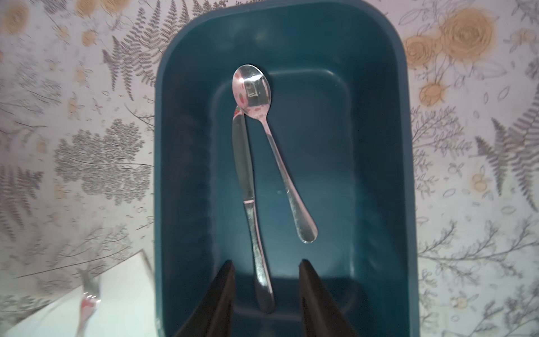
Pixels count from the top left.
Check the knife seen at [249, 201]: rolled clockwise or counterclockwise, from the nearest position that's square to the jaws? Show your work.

Ends: upper [234, 107]; lower [267, 313]
Axis, lower to upper (right, down, forward): x=-0.18, y=-0.98, z=0.05
Fingers: x=-0.02, y=-0.47, z=0.88
Result: Counterclockwise.

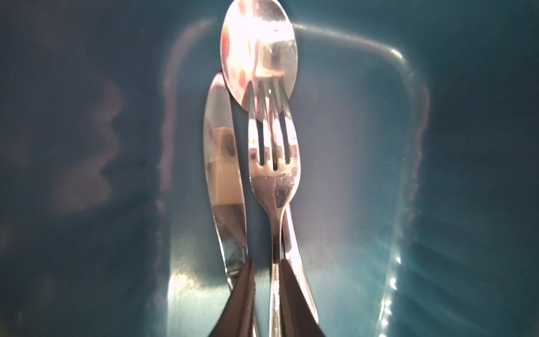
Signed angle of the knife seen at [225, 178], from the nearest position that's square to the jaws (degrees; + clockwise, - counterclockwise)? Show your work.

Ends: upper [212, 72]; lower [238, 289]
Axis, lower to upper (right, down, forward): x=-0.10, y=-0.99, z=-0.13
Fingers: x=-0.02, y=-0.47, z=0.88
Result: -6

